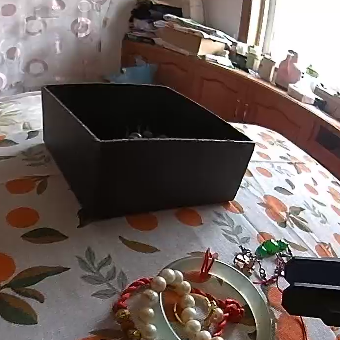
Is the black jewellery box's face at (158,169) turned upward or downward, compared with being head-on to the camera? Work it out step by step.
Normal (right, down, forward): [0.51, 0.53, -0.68]
Result: Downward
